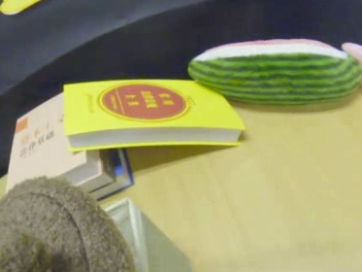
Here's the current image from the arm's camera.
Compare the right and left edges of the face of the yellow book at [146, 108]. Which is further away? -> right
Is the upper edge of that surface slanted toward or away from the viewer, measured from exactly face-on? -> away
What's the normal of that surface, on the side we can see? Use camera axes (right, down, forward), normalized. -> (0.19, -0.75, -0.63)
